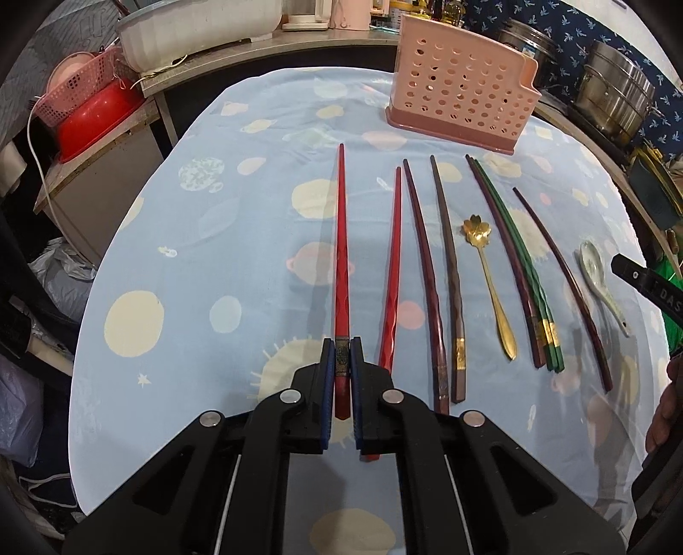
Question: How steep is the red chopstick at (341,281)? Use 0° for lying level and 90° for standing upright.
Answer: 9°.

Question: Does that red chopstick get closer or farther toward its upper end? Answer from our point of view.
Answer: Farther.

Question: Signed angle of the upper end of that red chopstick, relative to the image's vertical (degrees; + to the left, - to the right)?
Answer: 0

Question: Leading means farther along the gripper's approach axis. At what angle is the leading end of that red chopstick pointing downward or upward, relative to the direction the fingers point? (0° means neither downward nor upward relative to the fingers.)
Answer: 37° up.

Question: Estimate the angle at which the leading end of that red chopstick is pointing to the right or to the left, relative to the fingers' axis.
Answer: 0°.

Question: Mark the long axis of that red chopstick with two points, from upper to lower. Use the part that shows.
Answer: (341,144) and (342,419)

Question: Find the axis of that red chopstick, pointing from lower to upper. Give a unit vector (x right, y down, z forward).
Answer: (0.00, -0.79, 0.62)

